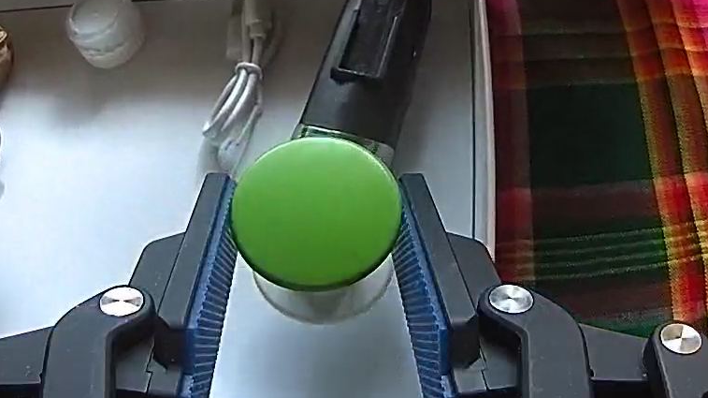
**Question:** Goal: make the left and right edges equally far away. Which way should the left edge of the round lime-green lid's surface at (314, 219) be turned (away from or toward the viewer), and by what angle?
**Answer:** turn it toward the viewer by 5°

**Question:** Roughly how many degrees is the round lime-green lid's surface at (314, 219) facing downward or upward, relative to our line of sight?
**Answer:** up by 22°

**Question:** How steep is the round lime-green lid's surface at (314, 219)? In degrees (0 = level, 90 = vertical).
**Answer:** 7°

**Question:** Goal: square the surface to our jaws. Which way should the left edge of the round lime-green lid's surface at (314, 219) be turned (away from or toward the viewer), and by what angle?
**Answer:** turn it toward the viewer by 6°

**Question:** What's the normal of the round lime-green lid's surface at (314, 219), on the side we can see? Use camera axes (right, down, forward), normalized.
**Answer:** [-0.03, -0.40, -0.91]

